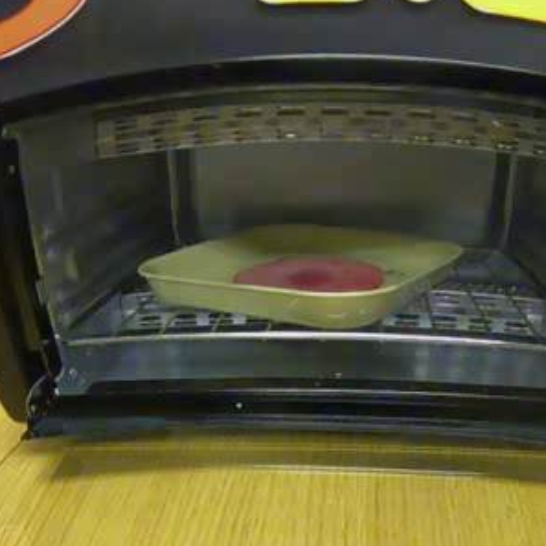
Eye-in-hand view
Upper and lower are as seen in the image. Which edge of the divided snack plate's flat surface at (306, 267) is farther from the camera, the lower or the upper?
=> upper
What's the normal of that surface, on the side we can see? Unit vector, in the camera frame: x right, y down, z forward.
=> [-0.02, -0.94, -0.34]
